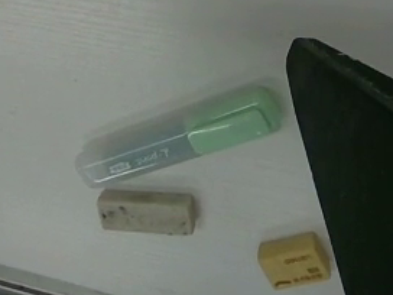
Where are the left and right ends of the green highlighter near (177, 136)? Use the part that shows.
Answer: (77, 169) and (277, 103)
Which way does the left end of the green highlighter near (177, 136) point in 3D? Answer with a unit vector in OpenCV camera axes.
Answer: x=-0.87, y=0.28, z=0.41
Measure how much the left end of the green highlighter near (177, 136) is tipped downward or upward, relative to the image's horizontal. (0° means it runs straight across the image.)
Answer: 18 degrees down
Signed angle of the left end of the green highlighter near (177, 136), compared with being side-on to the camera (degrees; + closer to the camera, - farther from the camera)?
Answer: -27
